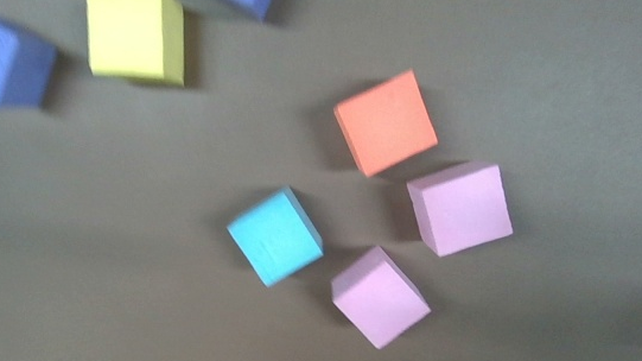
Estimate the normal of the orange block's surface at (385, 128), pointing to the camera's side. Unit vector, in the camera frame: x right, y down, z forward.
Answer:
(0.01, 0.11, -0.99)
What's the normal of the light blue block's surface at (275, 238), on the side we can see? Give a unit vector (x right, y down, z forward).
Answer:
(0.03, 0.10, -0.99)
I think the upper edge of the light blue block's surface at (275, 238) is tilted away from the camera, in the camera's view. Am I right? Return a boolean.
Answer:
False
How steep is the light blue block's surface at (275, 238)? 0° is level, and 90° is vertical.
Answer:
2 deg
